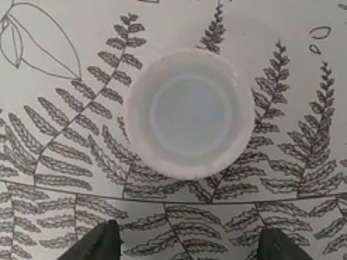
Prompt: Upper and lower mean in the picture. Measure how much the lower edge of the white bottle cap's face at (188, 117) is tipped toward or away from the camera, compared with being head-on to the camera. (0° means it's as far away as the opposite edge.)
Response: 5 deg away

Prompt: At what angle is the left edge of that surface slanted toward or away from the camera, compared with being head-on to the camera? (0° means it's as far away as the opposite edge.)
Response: 3 deg away

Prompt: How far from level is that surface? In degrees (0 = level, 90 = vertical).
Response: 3 deg

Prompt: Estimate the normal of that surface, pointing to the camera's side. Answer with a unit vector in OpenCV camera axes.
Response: x=-0.08, y=0.11, z=-0.99

